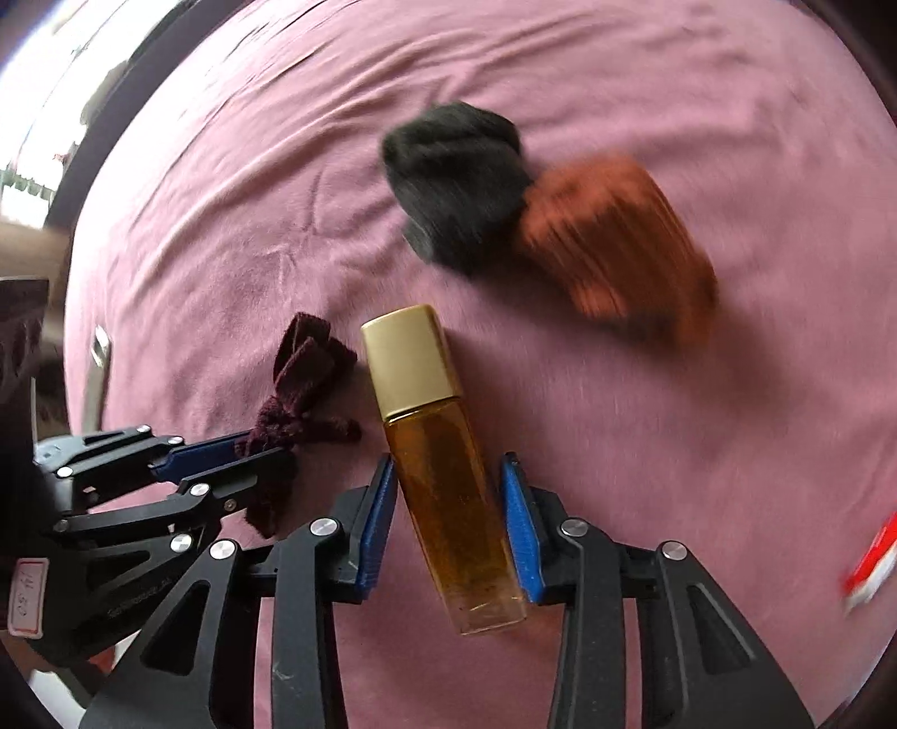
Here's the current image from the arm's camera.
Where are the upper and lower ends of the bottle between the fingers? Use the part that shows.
393,311 and 495,629
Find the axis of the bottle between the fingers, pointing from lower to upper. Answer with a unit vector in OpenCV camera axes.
(-0.30, -0.91, 0.28)
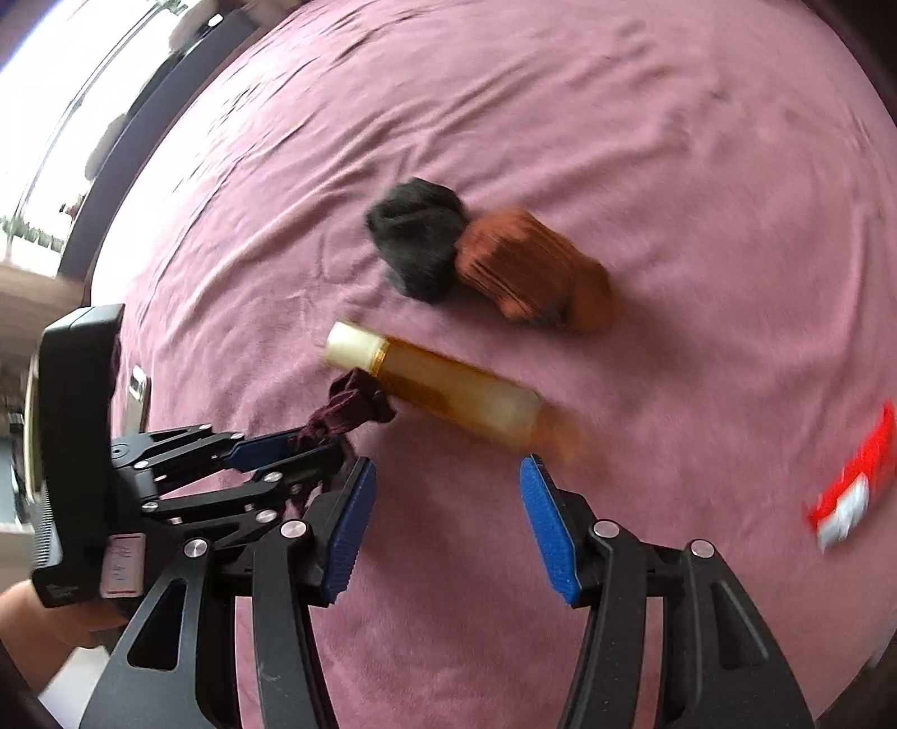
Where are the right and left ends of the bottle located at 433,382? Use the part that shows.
538,428 and 329,334
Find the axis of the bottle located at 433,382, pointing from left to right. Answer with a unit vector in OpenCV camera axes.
(0.86, 0.36, -0.37)
